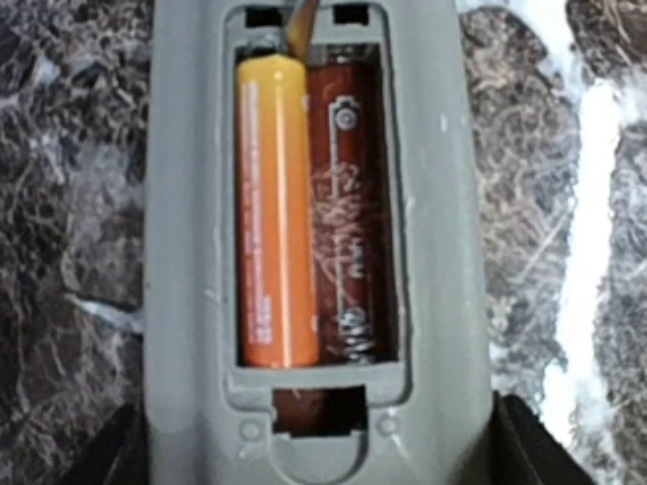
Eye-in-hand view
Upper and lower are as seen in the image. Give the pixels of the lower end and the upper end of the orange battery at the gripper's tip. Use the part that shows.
(278, 368) and (274, 56)
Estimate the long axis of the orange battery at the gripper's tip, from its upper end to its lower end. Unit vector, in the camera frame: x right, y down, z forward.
(0.03, 1.00, -0.07)
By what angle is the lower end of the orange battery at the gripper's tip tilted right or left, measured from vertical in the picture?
Right by 1°.
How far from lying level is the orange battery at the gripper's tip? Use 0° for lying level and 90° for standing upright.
2°.
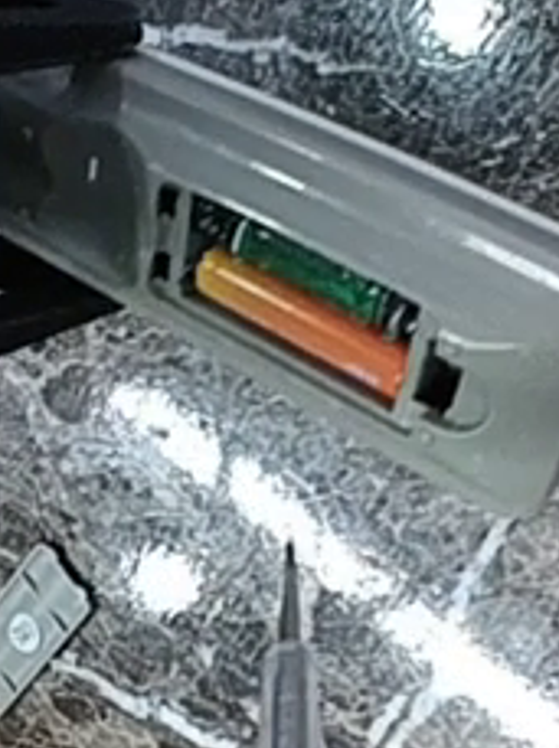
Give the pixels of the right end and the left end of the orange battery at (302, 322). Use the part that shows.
(406, 380) and (198, 264)
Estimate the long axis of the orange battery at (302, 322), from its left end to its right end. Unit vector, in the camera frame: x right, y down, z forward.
(0.78, 0.46, -0.42)
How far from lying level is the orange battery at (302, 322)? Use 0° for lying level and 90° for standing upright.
1°.
